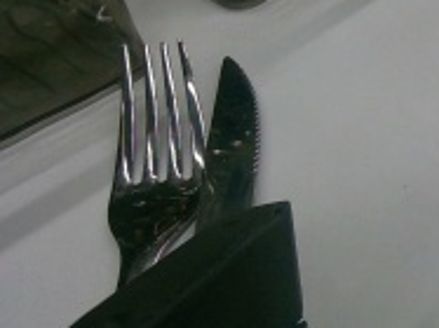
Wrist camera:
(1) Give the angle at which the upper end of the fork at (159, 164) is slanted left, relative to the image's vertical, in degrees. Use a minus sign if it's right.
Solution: -11
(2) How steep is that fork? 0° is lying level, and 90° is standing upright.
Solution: 0 deg
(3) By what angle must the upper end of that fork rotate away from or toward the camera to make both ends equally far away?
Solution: turn it 41 deg toward the camera
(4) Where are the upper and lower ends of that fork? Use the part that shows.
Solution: (182, 43) and (136, 287)
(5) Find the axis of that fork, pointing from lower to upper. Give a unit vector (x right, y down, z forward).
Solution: [0.08, -0.77, 0.64]
